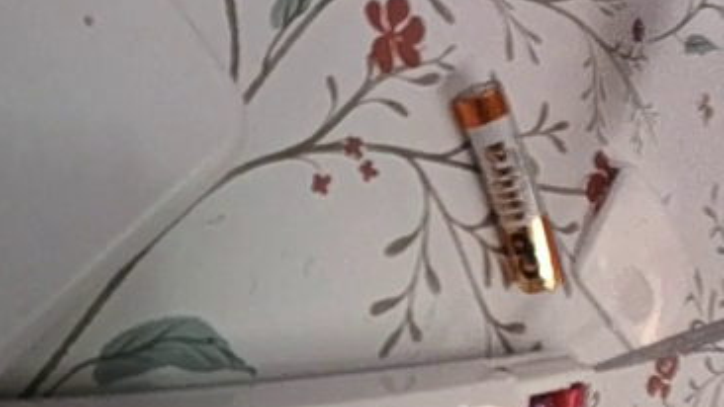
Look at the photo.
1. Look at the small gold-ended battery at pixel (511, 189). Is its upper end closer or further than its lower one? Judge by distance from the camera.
Closer
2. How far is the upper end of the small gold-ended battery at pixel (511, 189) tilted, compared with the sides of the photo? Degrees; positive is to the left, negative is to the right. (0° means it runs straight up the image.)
19
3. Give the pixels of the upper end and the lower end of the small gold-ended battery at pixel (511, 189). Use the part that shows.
(472, 88) and (542, 293)
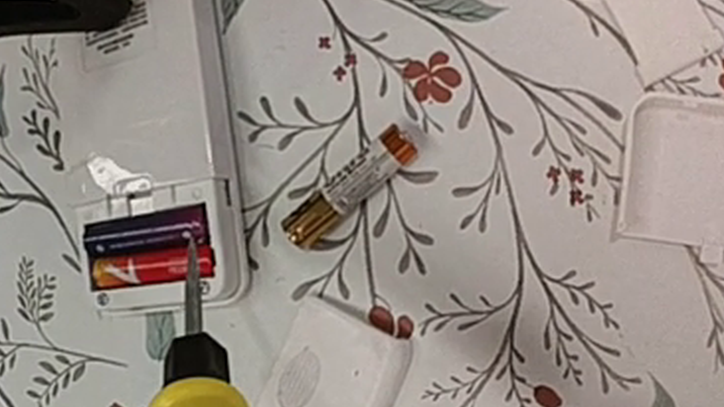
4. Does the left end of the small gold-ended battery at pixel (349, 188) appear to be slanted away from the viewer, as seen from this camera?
Yes
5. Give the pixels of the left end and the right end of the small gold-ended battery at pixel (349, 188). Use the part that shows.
(290, 239) and (406, 136)
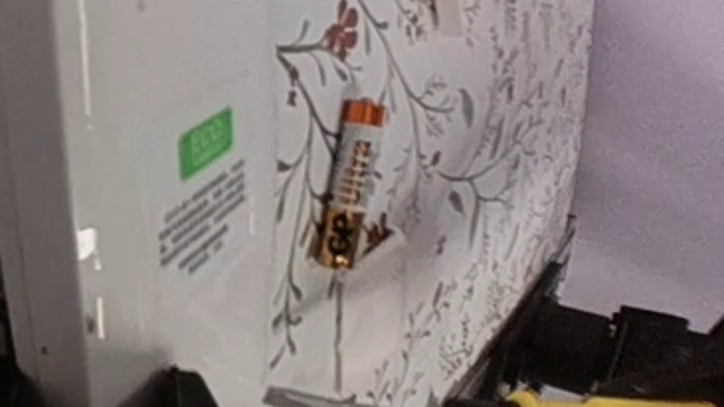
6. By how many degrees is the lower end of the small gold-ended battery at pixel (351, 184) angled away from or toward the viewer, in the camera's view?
Away by 5°
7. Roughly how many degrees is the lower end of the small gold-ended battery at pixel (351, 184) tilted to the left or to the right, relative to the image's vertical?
Left by 11°
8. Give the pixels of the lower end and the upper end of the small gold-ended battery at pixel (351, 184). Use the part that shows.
(333, 268) and (366, 100)
